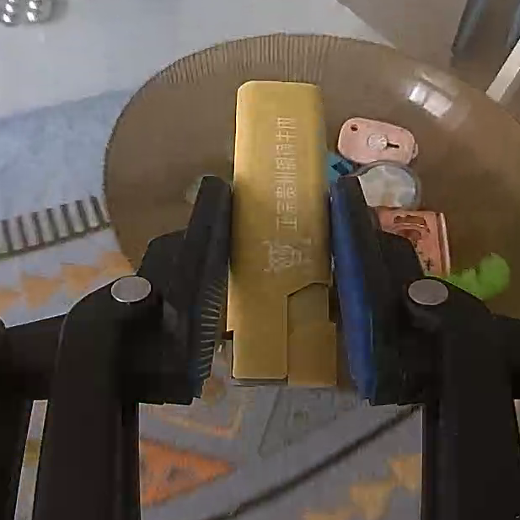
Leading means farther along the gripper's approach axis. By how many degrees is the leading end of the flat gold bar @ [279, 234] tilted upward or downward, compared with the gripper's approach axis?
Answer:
up by 40 deg
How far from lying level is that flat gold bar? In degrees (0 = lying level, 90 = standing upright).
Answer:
21 deg
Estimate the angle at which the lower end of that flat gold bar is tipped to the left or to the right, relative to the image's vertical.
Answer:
left by 1 deg
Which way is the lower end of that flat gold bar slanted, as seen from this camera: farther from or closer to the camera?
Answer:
closer
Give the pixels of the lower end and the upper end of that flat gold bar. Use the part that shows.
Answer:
[277, 387] and [280, 80]
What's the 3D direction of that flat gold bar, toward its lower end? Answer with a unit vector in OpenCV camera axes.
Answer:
[-0.02, 0.97, -0.22]
